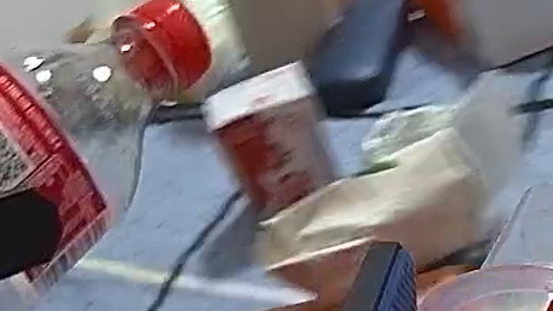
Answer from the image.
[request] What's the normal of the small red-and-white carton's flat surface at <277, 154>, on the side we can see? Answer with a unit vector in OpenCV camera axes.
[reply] x=0.11, y=0.53, z=-0.84
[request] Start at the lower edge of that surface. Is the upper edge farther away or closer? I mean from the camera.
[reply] Closer
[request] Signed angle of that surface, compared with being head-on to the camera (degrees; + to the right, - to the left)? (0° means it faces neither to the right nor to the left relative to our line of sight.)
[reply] 8
